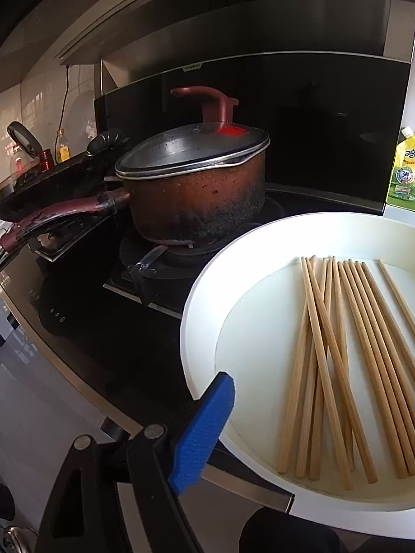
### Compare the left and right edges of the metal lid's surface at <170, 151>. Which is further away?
left

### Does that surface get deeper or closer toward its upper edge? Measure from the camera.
deeper

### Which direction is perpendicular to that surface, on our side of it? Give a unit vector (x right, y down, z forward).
x=-0.27, y=-0.55, z=-0.79

